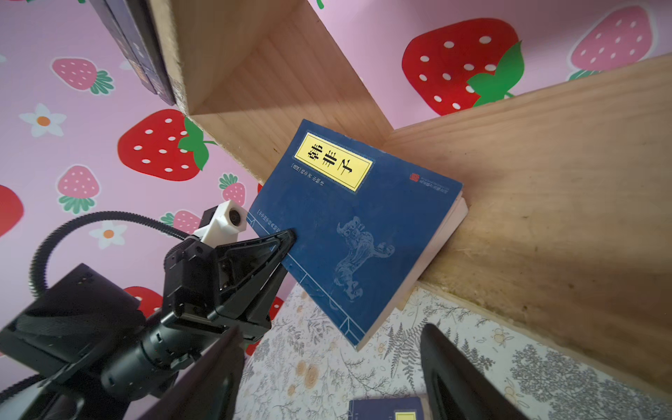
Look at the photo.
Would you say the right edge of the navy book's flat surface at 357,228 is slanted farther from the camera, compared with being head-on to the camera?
nope
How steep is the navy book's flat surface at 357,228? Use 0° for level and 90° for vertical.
26°
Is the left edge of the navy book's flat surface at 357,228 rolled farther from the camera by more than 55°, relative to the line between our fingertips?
nope
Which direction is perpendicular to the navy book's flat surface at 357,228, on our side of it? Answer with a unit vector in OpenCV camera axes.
[-0.50, -0.36, -0.78]
